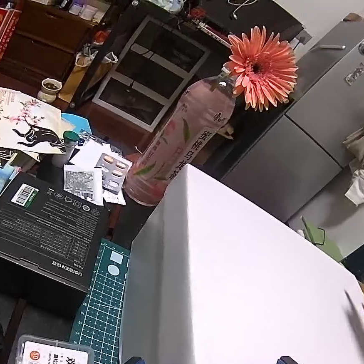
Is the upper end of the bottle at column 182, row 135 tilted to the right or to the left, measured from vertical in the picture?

Right

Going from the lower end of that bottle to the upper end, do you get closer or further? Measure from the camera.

Closer

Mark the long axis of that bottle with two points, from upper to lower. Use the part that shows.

column 234, row 74 and column 134, row 200

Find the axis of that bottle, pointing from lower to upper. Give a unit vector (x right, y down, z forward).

[0.57, -0.73, -0.38]

